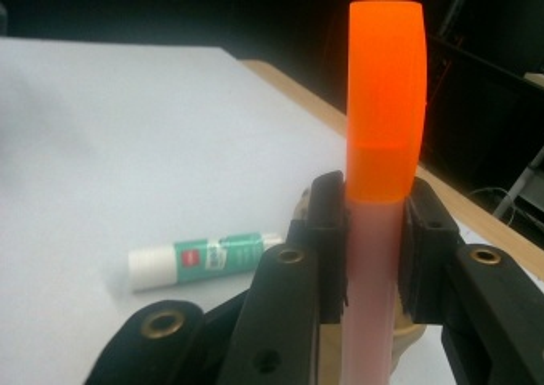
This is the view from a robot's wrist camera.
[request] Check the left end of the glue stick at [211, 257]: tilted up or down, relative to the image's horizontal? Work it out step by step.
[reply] Ends: left [129, 274]; right [282, 243]
Result: down
